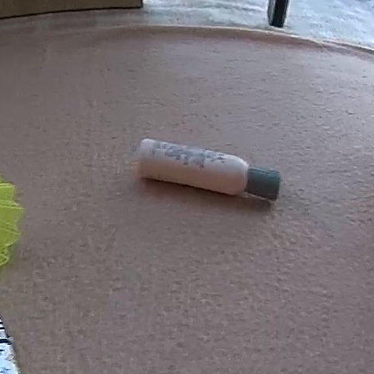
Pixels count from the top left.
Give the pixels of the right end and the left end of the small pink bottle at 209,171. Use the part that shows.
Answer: 280,190 and 136,157
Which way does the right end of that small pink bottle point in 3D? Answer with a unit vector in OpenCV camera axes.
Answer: x=0.98, y=0.19, z=-0.03
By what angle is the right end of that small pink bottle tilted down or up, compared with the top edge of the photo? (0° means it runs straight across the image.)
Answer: down by 13 deg
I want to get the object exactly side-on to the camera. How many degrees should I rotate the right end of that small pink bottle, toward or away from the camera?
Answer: 0 deg
